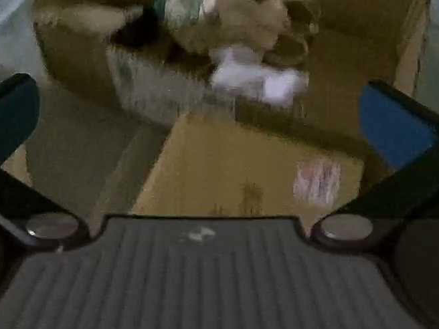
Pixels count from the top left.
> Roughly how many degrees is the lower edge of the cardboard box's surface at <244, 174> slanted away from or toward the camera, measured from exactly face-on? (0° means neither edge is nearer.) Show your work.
Normal (right, down, forward): (0.05, -0.53, -0.85)
Result: 31 deg toward
